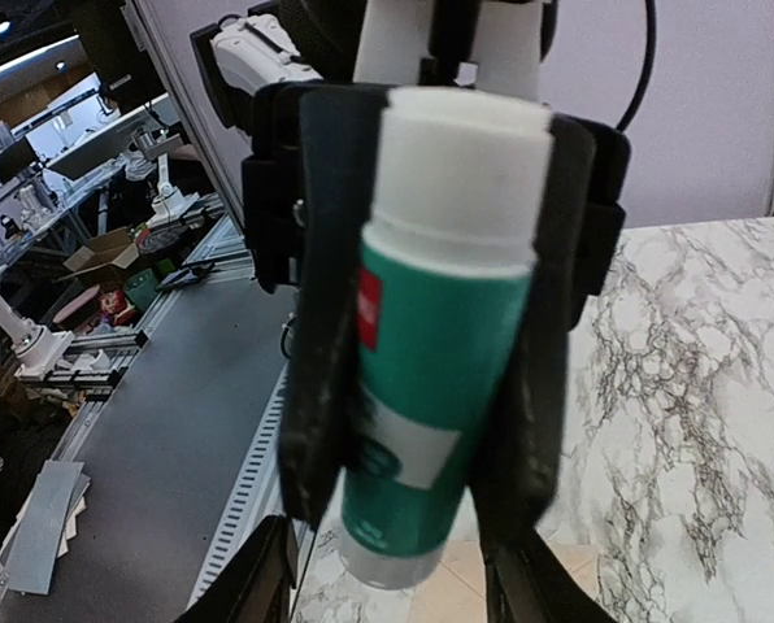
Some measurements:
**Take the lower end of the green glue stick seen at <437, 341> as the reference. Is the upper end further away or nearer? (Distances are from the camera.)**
nearer

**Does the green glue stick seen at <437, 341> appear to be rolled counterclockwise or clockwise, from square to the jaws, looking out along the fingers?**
clockwise

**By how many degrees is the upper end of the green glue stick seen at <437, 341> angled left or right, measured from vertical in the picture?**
12 degrees right

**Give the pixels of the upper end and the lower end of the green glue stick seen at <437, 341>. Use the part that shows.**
<484, 93> and <375, 586>

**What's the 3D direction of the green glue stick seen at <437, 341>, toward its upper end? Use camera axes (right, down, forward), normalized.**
[0.15, -0.91, -0.39]

